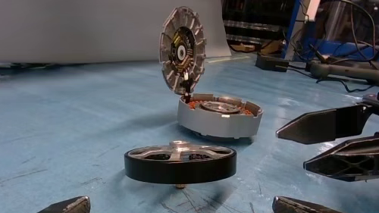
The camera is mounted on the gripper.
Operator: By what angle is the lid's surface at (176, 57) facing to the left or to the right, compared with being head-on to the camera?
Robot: right by 32°
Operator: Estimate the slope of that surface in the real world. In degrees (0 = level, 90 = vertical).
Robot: 82°
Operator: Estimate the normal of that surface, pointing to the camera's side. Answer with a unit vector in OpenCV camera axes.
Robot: x=0.57, y=0.16, z=-0.81
